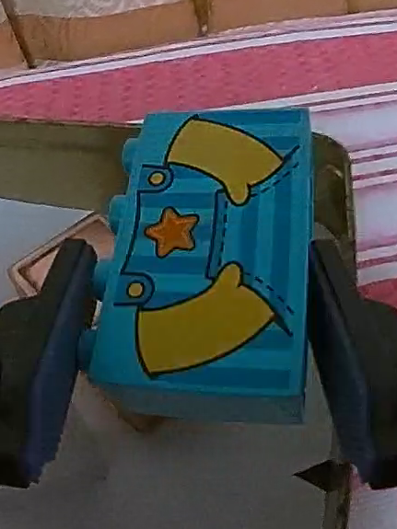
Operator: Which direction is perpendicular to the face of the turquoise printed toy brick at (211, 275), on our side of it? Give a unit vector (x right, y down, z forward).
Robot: [-0.11, -0.42, -0.90]
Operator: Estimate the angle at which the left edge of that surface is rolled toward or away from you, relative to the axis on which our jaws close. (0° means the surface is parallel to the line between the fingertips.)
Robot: 7 degrees away from me
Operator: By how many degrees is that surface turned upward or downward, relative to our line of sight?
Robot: 24 degrees upward
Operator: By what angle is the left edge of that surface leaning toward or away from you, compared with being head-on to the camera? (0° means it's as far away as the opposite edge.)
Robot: 6 degrees away from me
